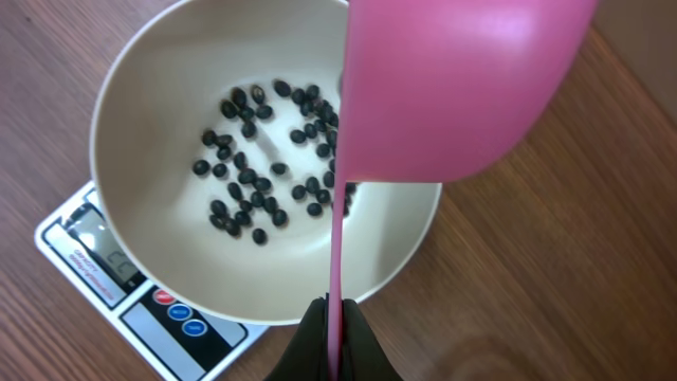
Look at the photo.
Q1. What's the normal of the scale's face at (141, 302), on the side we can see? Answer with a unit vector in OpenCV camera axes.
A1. [0.10, -0.02, -0.99]

